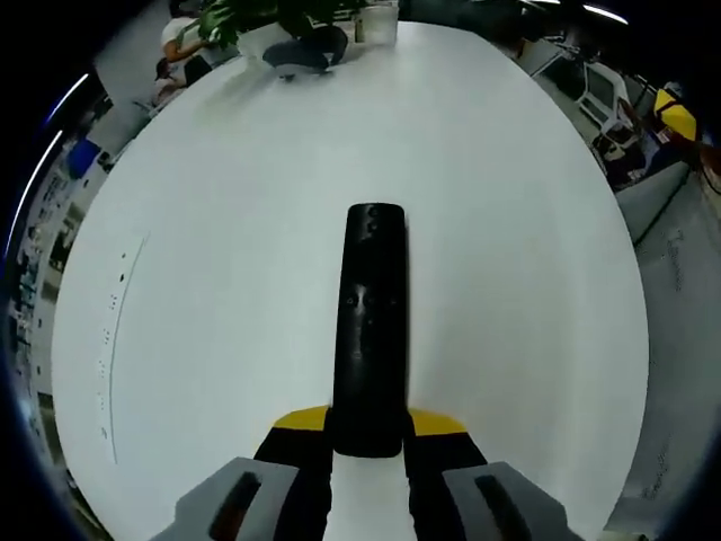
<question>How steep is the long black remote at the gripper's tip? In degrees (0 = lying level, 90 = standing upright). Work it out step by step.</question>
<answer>Ends: upper (x=376, y=203); lower (x=366, y=457)
Axis, lower to upper (right, down, forward): (0.05, -0.92, 0.38)
Up: (-0.08, -0.38, -0.92)
Result: 0°.</answer>
